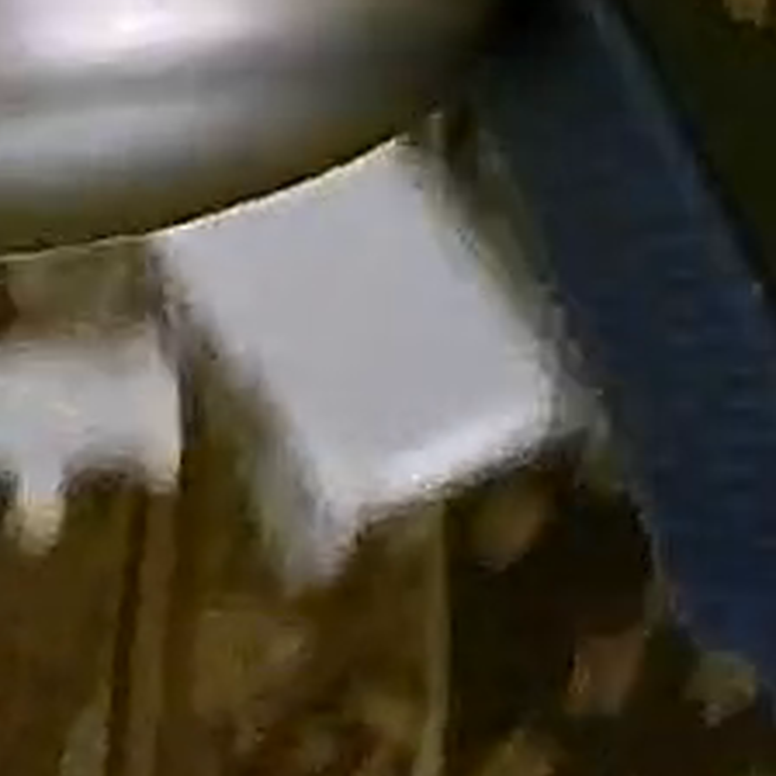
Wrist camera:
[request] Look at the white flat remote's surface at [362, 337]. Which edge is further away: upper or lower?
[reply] Upper.
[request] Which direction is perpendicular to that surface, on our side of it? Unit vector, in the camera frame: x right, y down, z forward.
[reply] (0.08, -0.36, -0.93)
